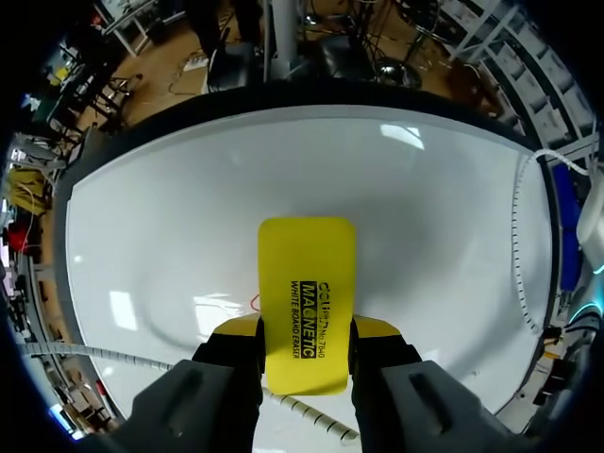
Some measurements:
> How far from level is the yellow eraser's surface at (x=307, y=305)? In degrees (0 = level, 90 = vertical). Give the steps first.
Normal (right, down, forward): x=-0.01, y=-0.11, z=-0.99
Up: x=0.00, y=-0.09, z=-1.00
Result: 1°
